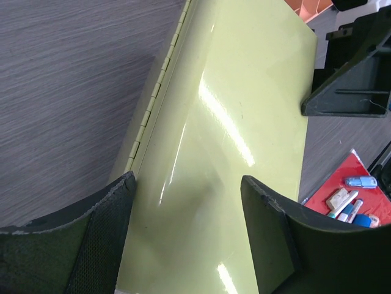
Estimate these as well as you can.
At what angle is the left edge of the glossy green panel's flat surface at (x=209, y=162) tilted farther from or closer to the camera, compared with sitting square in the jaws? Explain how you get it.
Normal (right, down, forward): x=0.53, y=-0.09, z=-0.84
Line between the fingertips: x=1.00, y=0.00, z=0.01
Result: closer to the camera by 32°
